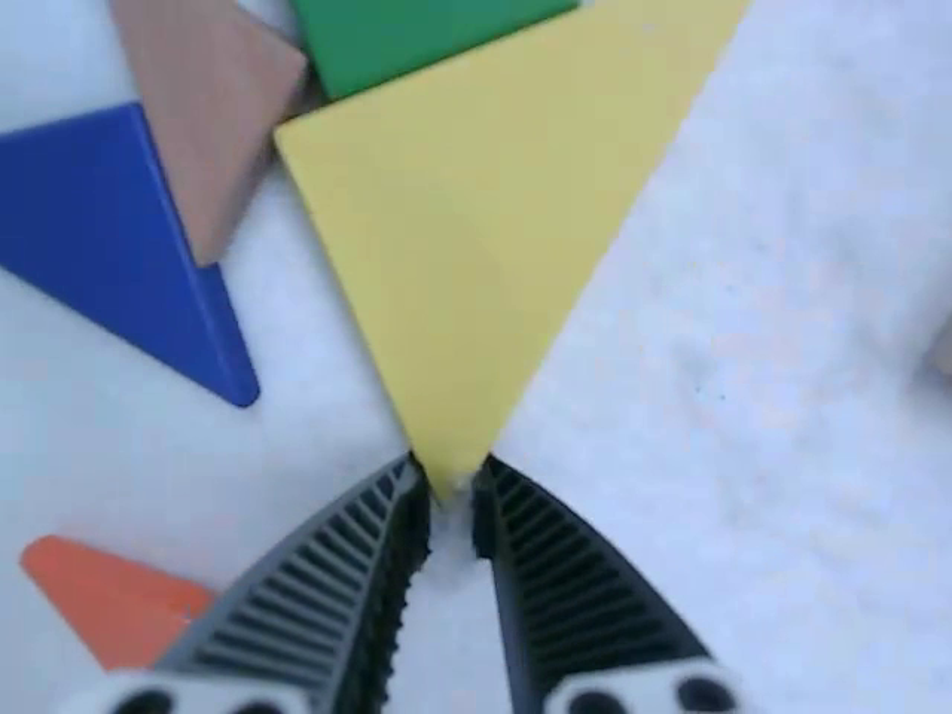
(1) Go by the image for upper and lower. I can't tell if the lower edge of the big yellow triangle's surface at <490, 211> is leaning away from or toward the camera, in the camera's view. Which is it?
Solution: Away.
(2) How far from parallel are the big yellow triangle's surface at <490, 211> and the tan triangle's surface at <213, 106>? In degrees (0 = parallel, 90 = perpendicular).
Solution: 8 degrees.
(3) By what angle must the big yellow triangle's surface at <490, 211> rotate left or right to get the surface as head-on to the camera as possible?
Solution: Turn it 3 degrees left.
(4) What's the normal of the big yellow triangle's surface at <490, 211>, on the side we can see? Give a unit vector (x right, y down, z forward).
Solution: [0.04, 0.40, -0.92]
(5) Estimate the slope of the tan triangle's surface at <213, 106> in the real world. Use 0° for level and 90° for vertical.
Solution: 3 degrees.
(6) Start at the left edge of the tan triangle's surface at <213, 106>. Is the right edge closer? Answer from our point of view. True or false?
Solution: True.
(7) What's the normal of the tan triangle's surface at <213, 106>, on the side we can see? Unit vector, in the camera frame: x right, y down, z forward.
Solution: [-0.09, 0.34, -0.94]
